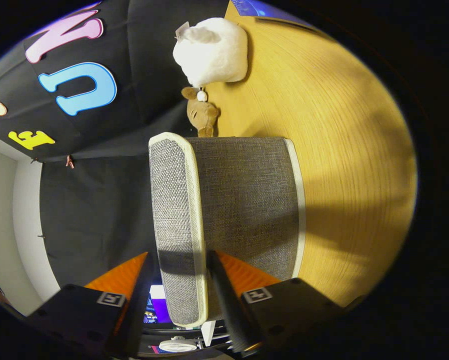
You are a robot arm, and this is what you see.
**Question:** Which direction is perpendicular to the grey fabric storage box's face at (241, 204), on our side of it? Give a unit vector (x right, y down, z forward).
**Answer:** (0.35, -0.16, -0.92)

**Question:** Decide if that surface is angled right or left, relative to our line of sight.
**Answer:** right

